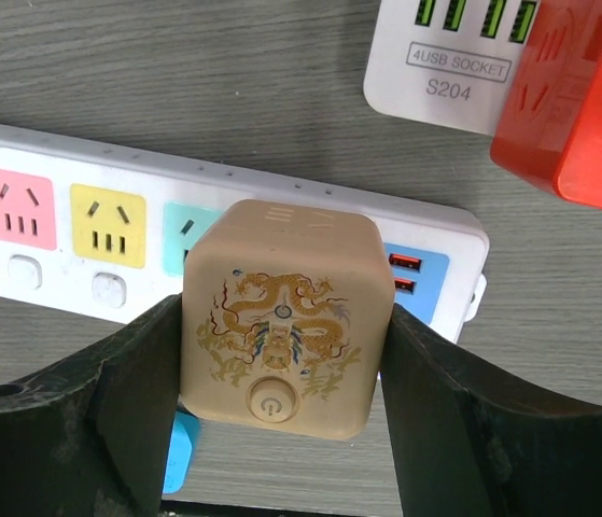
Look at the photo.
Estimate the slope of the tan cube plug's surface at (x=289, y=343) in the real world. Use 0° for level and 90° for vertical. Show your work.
Normal (right, down, forward): [-0.08, 0.22, -0.97]
Up: [-0.13, 0.39, -0.91]
Result: 11 degrees
